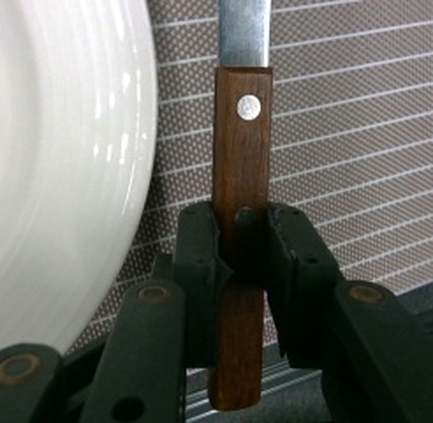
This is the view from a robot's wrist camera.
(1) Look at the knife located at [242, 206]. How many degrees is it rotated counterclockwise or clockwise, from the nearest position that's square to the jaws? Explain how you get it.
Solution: Ends: upper [243, 0]; lower [241, 411]
Axis, lower to upper (right, down, forward): [-0.01, -0.98, -0.18]
Fingers: [-0.03, -0.31, 0.95]
Result: 1° counterclockwise
